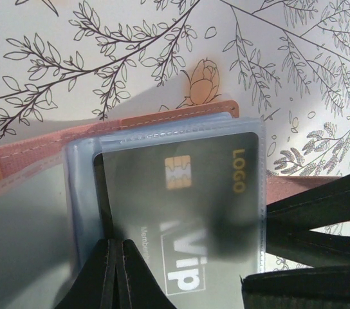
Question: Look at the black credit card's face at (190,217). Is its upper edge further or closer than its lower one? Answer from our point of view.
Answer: Closer

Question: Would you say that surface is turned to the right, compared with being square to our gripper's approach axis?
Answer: Yes

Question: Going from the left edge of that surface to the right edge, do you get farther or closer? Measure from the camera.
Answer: Farther

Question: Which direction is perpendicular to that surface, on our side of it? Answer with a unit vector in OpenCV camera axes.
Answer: (0.36, 0.23, -0.91)

